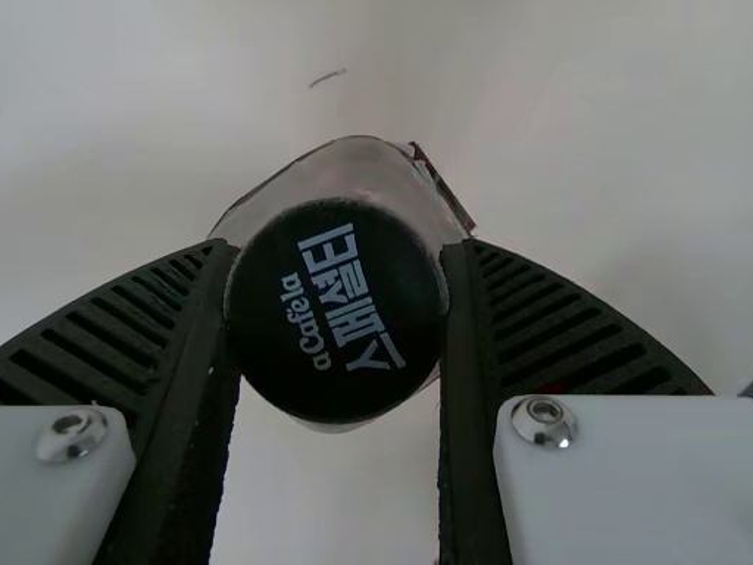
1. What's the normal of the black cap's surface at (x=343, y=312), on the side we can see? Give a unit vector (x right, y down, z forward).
[0.00, 0.25, -0.97]
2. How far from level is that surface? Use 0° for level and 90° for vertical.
15°
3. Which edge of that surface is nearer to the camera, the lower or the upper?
Upper
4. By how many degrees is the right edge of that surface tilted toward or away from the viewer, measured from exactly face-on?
Toward by 4°
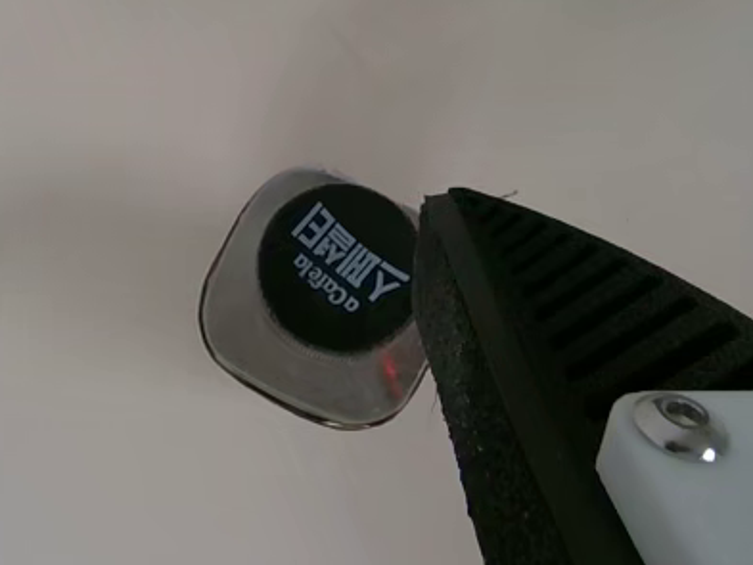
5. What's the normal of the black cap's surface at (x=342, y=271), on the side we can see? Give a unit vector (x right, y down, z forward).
[0.16, -0.09, -0.98]
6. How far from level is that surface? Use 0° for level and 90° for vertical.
2°
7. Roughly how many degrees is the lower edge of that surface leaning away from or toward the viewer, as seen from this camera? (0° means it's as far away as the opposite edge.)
Toward by 6°
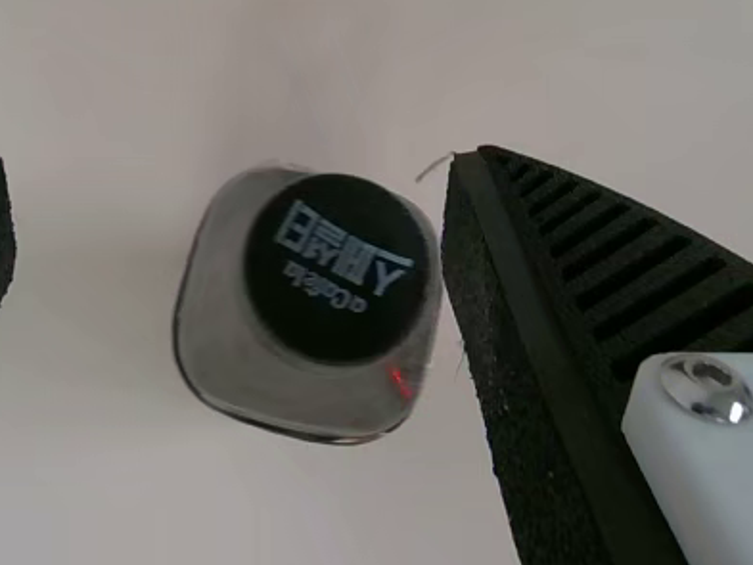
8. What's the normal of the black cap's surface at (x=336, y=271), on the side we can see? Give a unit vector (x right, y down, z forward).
[0.23, -0.11, -0.97]
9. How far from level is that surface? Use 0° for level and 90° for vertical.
2°
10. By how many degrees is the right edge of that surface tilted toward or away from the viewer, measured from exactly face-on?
Away by 10°
